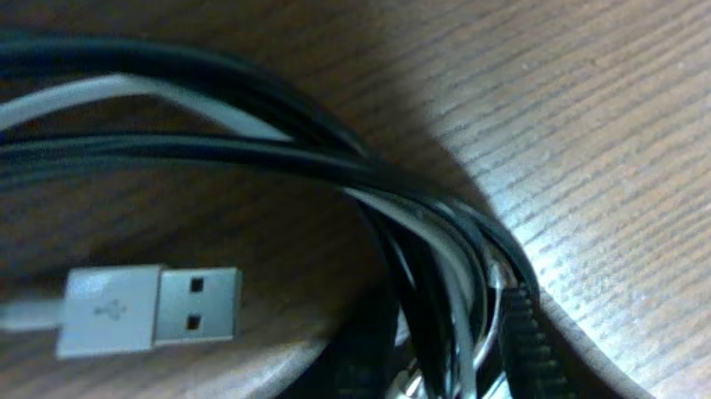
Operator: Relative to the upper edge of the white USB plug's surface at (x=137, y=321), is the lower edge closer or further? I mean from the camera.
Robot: Further
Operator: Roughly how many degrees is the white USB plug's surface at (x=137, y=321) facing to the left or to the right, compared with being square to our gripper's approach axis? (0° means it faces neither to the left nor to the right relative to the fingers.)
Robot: 16 deg right
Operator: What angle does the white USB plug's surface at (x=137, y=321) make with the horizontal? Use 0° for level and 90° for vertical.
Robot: 9 deg
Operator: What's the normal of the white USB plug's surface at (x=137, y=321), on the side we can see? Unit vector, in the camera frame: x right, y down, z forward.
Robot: x=0.06, y=0.23, z=-0.97
